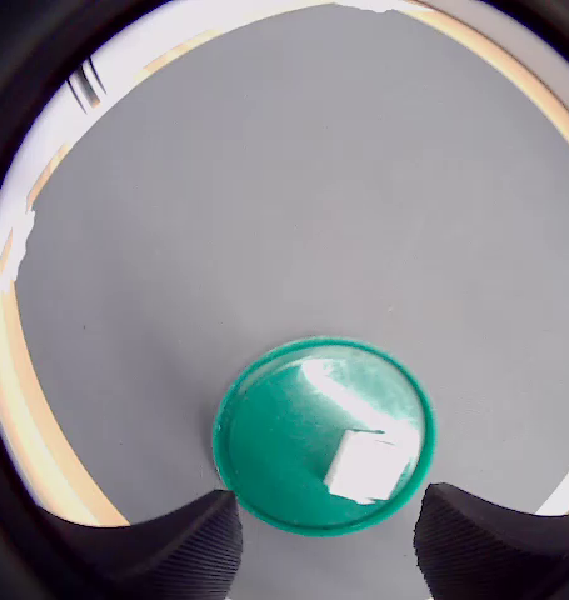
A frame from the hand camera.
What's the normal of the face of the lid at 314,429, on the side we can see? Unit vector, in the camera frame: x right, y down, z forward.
x=-0.06, y=-0.12, z=-0.99
